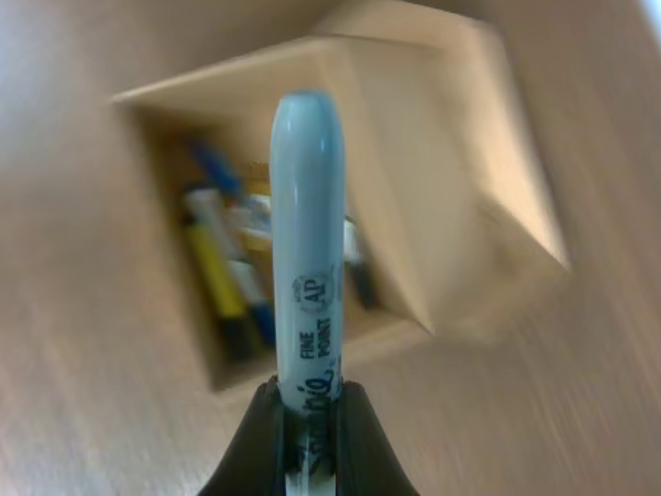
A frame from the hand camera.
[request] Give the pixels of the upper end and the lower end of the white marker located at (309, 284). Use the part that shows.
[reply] (307, 92) and (311, 493)
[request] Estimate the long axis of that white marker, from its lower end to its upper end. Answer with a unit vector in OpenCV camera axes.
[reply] (0.01, -0.95, -0.33)
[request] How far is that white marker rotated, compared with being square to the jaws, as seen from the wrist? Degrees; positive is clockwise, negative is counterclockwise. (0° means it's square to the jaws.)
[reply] -1
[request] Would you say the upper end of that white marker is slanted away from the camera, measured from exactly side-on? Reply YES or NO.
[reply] NO
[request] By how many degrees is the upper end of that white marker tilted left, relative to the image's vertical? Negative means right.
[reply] 0
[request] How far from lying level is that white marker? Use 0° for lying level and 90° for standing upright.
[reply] 20°
